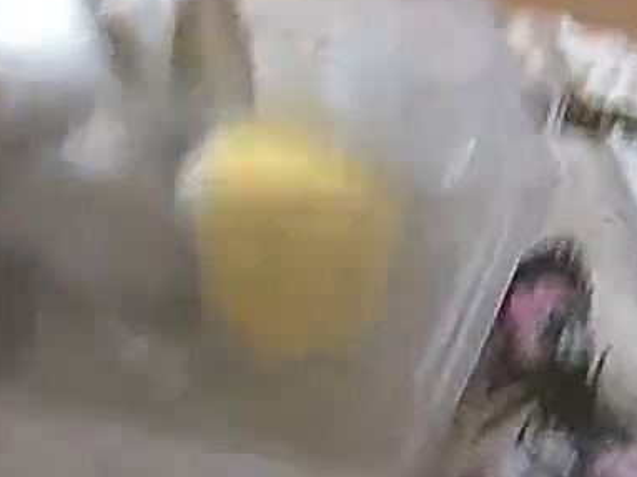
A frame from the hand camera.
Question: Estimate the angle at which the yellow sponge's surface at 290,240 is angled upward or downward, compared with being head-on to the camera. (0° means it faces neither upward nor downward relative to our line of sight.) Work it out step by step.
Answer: Normal (right, down, forward): x=-0.07, y=0.65, z=-0.75
Result: downward by 41°

